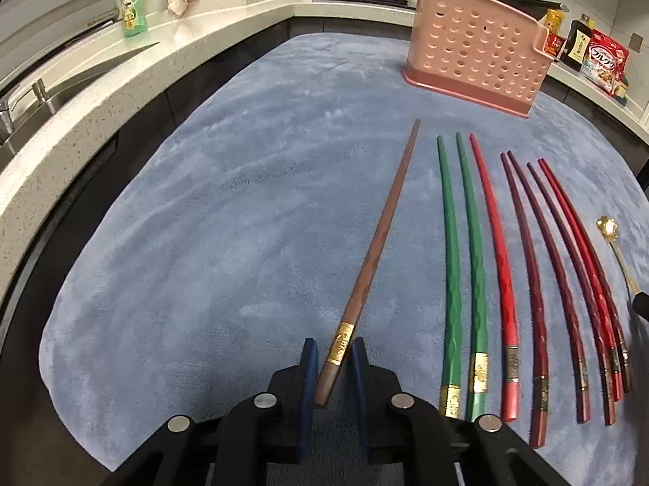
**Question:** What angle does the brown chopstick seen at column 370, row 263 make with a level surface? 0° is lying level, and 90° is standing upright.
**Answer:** 0 degrees.

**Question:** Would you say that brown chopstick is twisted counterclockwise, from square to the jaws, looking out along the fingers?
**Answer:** No.

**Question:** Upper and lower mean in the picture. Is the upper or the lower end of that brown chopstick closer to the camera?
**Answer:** Lower.

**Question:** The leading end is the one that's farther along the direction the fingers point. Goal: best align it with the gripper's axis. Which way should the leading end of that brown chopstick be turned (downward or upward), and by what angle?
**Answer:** Turn it down by 43 degrees.

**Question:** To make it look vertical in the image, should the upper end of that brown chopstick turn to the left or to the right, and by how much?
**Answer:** Turn it left by 20 degrees.

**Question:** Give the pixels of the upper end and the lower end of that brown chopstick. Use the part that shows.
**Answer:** column 418, row 119 and column 315, row 406

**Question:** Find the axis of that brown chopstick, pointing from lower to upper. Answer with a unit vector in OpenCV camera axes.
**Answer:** (0.37, -0.75, 0.56)

